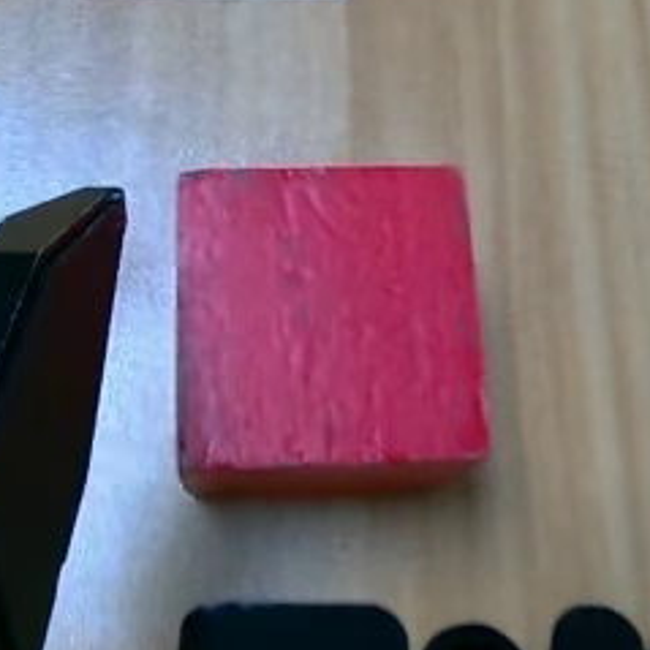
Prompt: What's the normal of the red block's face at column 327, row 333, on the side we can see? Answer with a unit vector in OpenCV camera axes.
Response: (0.05, -0.23, -0.97)

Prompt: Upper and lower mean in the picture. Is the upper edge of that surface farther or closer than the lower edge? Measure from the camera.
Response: farther

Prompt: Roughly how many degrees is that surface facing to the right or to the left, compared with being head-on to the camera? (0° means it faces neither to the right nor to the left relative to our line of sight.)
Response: 3 degrees right

